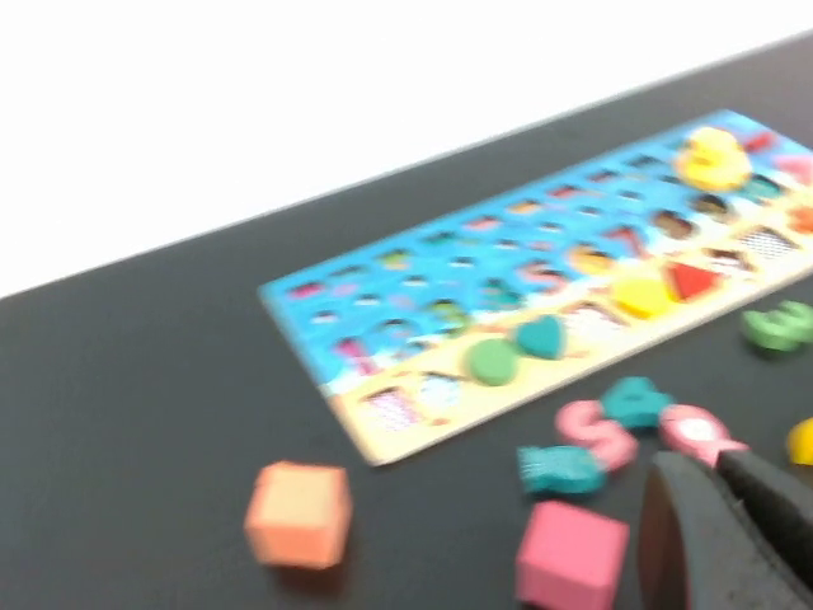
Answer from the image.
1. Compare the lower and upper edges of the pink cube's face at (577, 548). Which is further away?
The upper edge
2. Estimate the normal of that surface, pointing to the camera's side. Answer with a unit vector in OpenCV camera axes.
x=-0.04, y=-0.77, z=-0.64
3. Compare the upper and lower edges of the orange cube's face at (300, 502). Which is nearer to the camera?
The lower edge
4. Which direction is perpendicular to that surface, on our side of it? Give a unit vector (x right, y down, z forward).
x=-0.05, y=-0.77, z=-0.64
